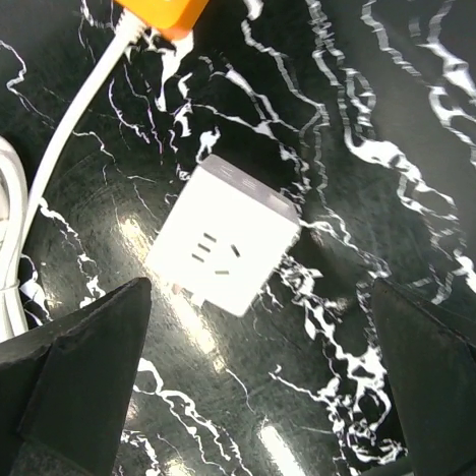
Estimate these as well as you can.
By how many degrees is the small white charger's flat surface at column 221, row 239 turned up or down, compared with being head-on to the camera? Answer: Down by 18 degrees.
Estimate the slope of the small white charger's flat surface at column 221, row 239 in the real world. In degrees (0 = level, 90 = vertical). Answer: 0 degrees.
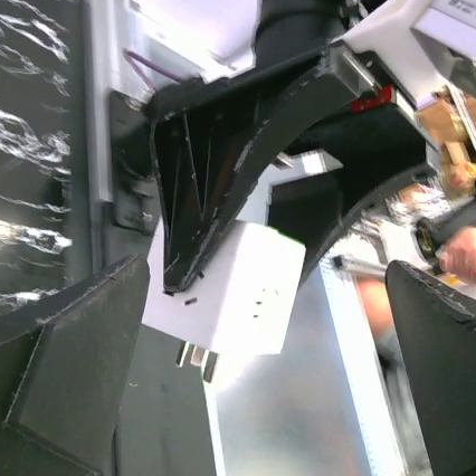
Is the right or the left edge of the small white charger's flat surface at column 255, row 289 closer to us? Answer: Left.
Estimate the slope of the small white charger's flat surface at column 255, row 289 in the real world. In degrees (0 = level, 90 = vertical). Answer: 30 degrees.
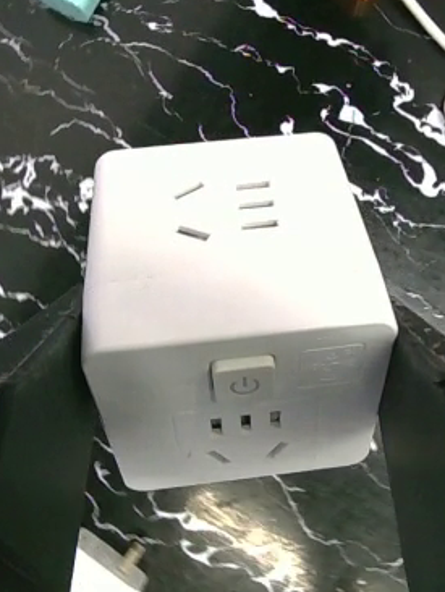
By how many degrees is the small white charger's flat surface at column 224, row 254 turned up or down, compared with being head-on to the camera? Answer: Up by 42 degrees.
